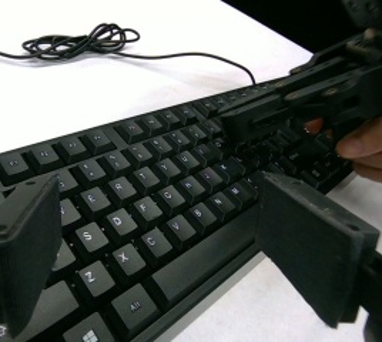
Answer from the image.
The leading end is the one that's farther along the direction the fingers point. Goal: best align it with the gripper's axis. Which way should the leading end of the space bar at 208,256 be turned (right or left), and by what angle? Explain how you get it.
Ends: right 263,212; left 154,300
Axis, left to right (right, down, forward): (0.63, -0.33, 0.70)
Fingers: (-0.17, -0.30, 0.94)
Result: turn it 49° left
